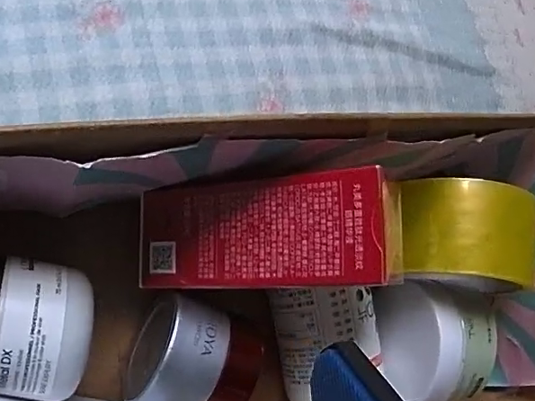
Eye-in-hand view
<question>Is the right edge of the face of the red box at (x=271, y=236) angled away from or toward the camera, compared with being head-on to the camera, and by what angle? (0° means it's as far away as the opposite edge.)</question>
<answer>Toward the camera by 22°</answer>
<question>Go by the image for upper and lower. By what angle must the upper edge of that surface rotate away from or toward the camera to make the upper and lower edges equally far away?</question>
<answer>Turn it toward the camera by 4°</answer>
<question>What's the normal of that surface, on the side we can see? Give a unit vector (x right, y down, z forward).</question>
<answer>(-0.37, -0.11, -0.92)</answer>
